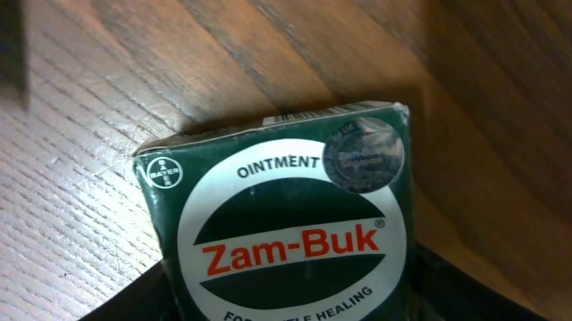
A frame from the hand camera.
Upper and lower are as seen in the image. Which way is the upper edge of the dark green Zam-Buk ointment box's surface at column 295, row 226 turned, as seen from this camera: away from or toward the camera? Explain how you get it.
Normal (right, down, forward): [0.05, 0.16, -0.99]
Result: Toward.
